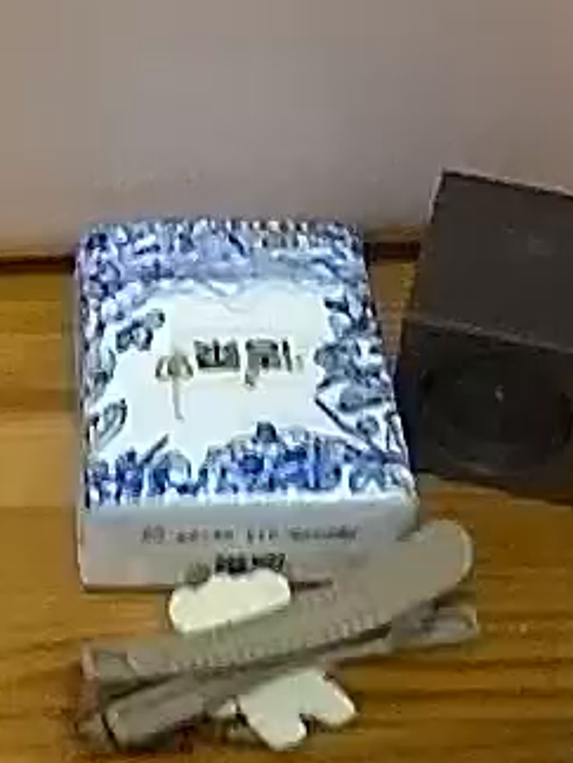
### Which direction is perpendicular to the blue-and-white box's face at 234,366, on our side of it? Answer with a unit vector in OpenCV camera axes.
x=0.06, y=-0.73, z=-0.68

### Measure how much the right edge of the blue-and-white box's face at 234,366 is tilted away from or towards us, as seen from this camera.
3 degrees away

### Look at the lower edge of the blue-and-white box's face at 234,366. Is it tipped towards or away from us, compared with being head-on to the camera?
towards

